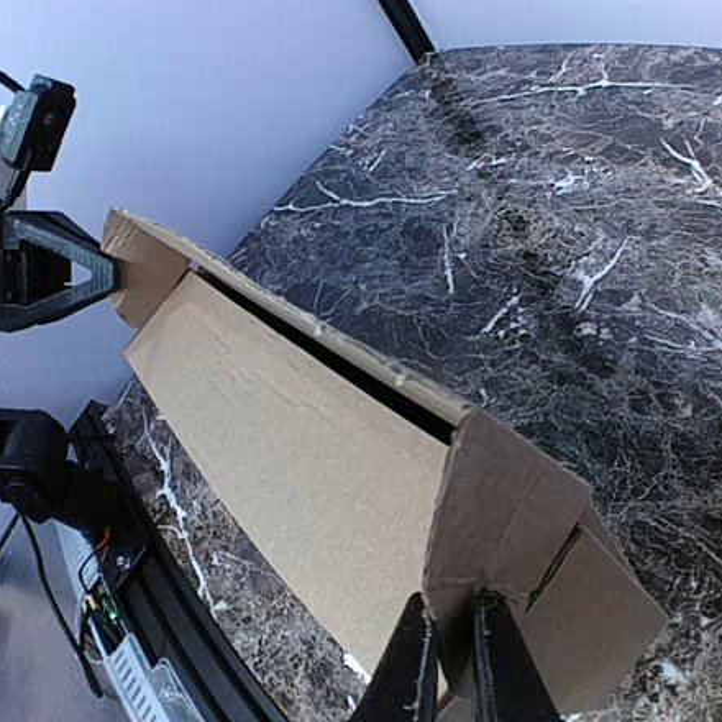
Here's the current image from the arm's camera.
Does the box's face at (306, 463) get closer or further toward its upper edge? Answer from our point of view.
Further
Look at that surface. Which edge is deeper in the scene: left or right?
Left
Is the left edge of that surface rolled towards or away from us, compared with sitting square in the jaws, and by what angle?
27 degrees away
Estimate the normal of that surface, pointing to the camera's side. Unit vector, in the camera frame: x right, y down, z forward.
[-0.58, -0.49, -0.66]
